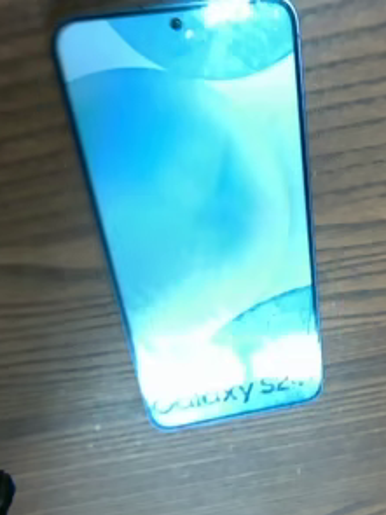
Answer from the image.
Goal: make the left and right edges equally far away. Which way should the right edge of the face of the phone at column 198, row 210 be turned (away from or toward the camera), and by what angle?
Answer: Turn it 4° toward the camera
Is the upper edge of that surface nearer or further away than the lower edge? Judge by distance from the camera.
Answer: Nearer
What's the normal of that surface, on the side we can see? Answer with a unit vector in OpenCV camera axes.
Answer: (0.06, 0.39, -0.92)
